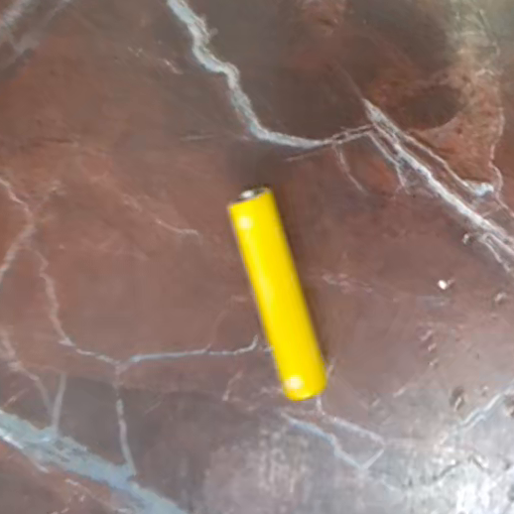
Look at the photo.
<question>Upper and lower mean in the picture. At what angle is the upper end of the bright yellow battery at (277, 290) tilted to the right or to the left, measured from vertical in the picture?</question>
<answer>17 degrees to the left</answer>
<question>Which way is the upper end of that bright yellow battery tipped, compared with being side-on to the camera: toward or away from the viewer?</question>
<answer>toward the viewer</answer>
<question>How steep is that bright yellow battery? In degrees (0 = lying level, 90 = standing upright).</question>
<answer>2 degrees</answer>
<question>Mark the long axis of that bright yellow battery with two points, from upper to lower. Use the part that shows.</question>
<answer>(248, 191) and (310, 398)</answer>
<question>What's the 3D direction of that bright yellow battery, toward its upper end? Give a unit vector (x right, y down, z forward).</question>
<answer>[-0.32, -0.91, -0.26]</answer>
